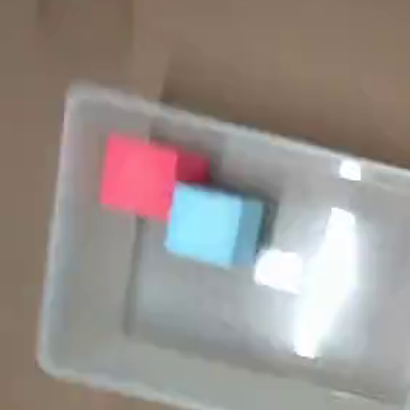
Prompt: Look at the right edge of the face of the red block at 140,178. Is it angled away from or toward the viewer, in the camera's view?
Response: Toward the viewer.

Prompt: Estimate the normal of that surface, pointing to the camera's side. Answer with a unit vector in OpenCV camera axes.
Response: x=-0.41, y=0.01, z=-0.91

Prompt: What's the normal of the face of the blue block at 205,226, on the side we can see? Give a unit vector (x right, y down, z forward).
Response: x=-0.40, y=-0.01, z=-0.92

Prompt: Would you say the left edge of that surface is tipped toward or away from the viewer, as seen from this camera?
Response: Away from the viewer.

